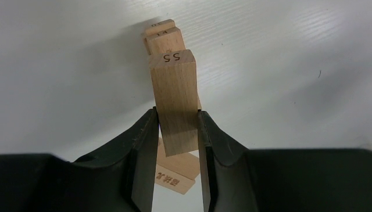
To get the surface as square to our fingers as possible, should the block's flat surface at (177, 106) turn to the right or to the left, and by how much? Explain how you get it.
Normal (right, down, forward): (0.12, 0.59, -0.80)
Fingers: (0.00, -0.82, 0.57)
Result: Turn it 7° to the left
